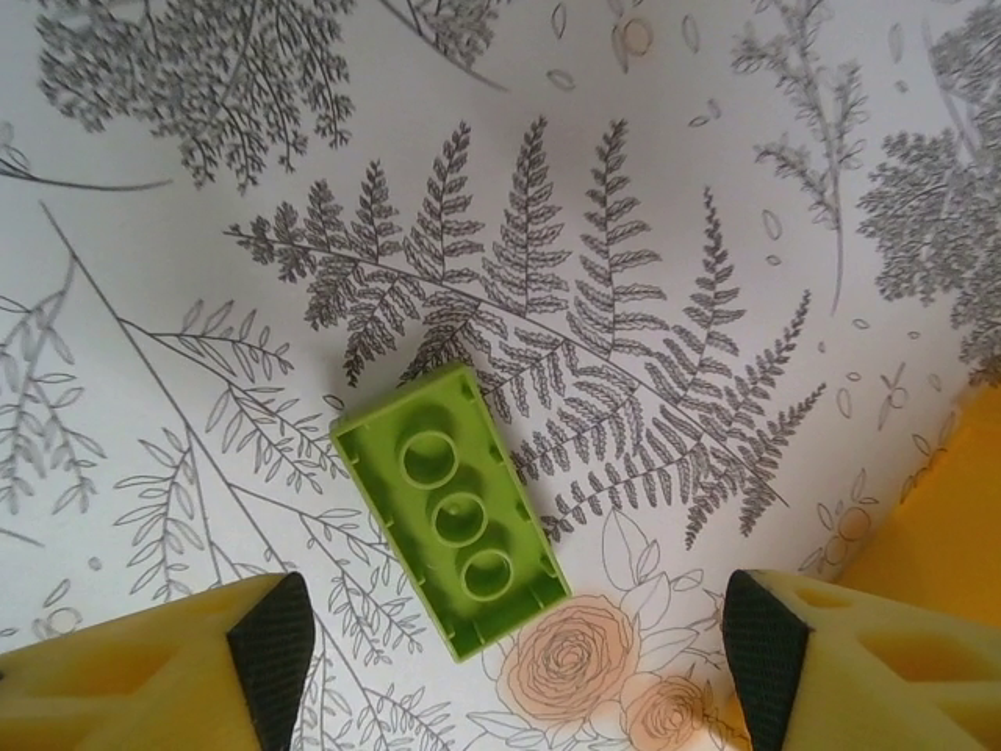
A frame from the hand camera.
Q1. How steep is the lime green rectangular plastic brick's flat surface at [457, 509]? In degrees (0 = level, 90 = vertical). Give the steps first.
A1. Normal (right, down, forward): (0.29, 0.18, -0.94)
Up: (0.29, 0.19, -0.94)
Result: 0°

